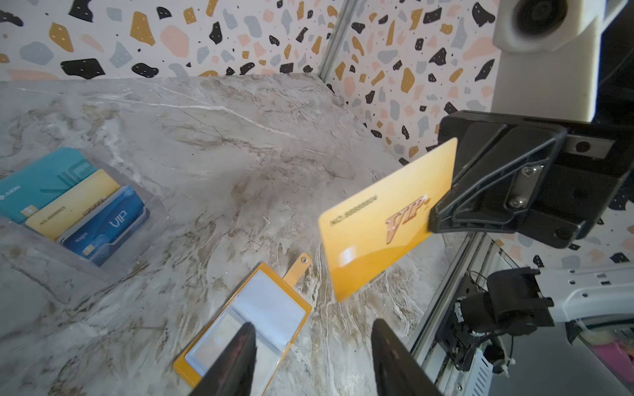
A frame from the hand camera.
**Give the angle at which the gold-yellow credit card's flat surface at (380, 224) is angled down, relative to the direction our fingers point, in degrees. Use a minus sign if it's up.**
1

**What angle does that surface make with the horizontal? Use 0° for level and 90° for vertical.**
57 degrees

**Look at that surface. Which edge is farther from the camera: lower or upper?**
the lower edge

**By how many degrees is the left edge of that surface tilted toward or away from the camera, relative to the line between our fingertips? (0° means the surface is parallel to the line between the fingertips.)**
toward the camera by 29 degrees

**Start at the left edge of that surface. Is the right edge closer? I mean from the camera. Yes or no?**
no

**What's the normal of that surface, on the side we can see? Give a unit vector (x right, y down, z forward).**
[0.51, 0.37, -0.78]

